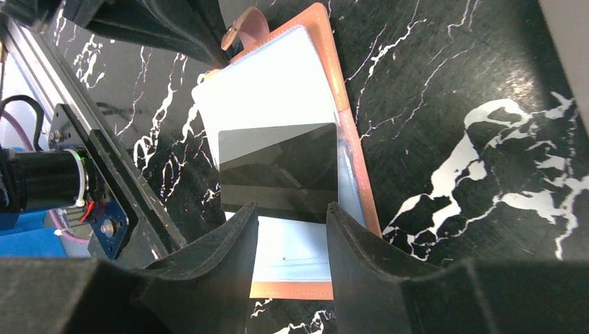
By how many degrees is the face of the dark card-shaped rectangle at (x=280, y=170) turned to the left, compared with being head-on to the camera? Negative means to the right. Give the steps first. Normal (right, down, forward): x=-0.50, y=0.07, z=-0.86
Result: 33
